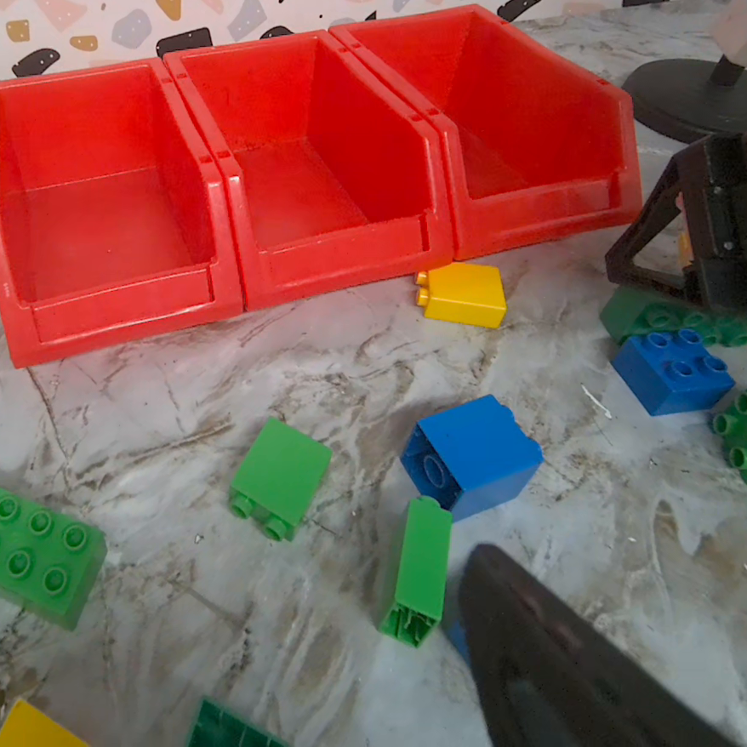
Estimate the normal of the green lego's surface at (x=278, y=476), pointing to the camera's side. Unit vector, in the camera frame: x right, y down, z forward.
[0.23, -0.59, -0.77]
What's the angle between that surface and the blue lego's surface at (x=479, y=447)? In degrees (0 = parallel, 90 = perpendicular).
2°
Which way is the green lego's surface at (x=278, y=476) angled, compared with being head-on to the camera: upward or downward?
Upward
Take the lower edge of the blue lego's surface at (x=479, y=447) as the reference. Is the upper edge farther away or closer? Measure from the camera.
Farther away
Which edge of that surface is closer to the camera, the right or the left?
The left edge
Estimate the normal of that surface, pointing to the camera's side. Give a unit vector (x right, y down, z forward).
[0.19, -0.60, -0.78]
